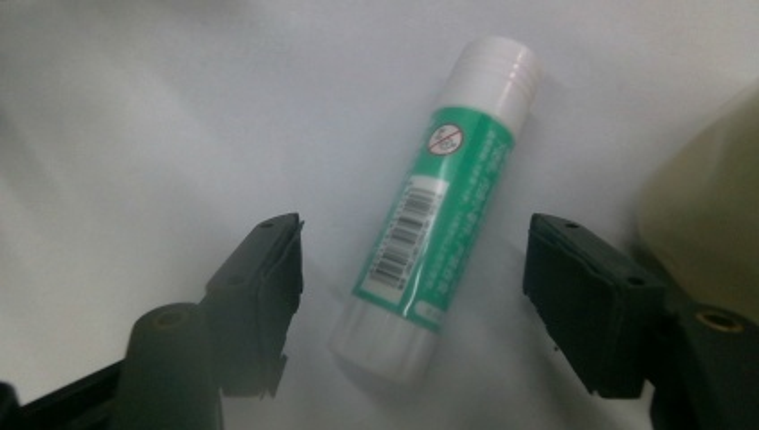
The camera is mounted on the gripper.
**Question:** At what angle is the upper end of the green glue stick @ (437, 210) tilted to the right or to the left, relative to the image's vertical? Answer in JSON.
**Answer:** {"direction": "right", "degrees": 22}

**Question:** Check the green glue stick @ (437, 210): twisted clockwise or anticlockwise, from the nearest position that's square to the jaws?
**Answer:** clockwise

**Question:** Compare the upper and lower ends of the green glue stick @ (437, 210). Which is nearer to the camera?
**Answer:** the lower end

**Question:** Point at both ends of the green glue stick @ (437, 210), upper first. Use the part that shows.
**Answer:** (505, 39) and (371, 373)

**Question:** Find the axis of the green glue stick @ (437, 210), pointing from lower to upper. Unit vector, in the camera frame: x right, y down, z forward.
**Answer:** [0.39, -0.89, 0.22]

